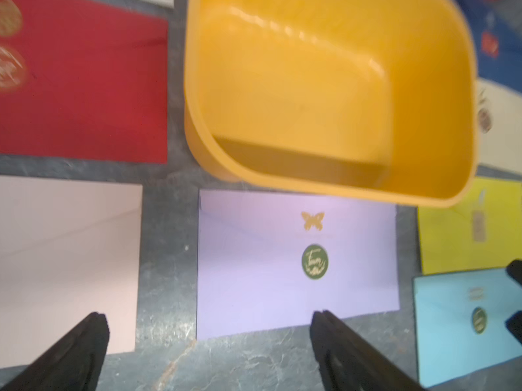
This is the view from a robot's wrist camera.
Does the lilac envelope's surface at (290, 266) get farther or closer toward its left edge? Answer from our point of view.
Closer
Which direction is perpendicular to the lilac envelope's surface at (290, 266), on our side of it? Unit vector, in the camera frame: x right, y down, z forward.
(0.50, -0.05, -0.86)
